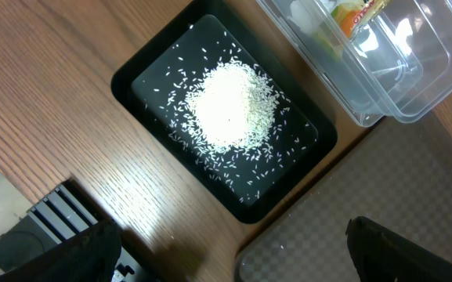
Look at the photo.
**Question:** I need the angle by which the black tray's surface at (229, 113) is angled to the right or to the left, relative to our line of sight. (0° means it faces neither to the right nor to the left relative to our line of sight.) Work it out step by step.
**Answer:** Normal (right, down, forward): [0.08, 0.05, -1.00]
Result: 5° right.

